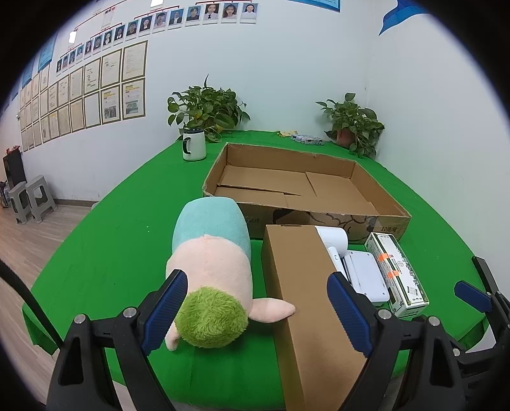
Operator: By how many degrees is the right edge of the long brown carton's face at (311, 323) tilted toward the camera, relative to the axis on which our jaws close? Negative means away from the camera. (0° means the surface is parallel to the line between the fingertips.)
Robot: -4
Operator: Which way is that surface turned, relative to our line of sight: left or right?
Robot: right
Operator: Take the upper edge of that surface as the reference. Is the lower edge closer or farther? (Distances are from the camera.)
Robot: closer
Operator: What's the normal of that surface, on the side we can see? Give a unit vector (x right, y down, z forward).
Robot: (0.07, -0.87, -0.48)
